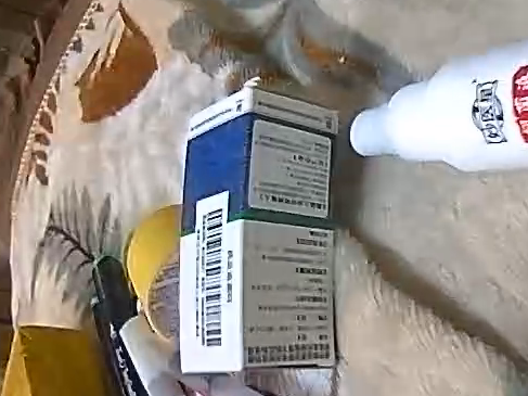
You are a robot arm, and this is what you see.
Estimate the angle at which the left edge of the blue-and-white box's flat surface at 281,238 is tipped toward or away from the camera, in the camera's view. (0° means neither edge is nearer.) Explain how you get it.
Normal (right, down, forward): [0.56, -0.17, -0.81]
Result: Toward the camera by 36 degrees

